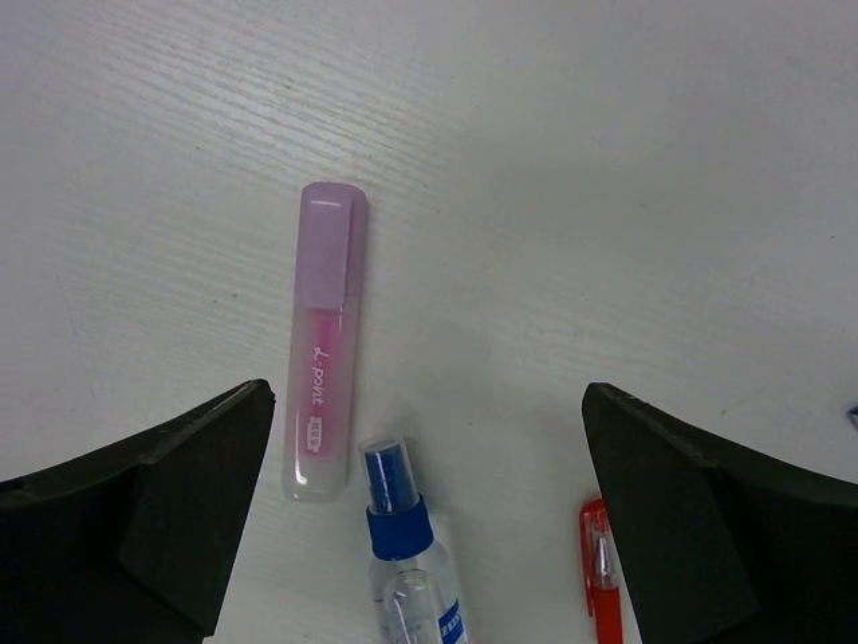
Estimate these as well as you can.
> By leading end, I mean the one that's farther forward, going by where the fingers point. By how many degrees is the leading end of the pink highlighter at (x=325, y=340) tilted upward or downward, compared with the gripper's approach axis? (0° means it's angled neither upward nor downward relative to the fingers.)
47 degrees up
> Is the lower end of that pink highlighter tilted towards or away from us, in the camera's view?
Away
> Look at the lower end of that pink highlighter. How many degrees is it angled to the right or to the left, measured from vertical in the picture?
4 degrees left
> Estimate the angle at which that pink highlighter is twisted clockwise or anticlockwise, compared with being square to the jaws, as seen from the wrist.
8 degrees clockwise
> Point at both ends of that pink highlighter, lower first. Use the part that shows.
(x=314, y=501) and (x=336, y=183)
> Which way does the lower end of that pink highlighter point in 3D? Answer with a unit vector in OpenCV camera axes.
[-0.09, 0.99, 0.11]
